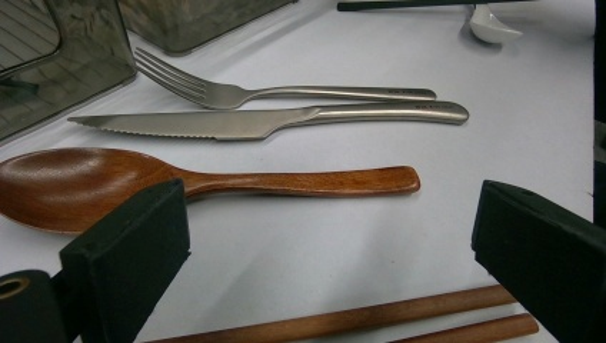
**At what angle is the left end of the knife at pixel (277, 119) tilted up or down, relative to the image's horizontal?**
down by 4°

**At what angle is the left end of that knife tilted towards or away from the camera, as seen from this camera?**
towards by 16°

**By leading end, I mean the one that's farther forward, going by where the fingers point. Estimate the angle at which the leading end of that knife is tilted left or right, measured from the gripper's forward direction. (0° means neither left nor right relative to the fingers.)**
right by 73°

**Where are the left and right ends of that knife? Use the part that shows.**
(70, 132) and (468, 107)

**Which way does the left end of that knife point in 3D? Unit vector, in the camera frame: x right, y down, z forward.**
[-0.96, 0.10, -0.27]

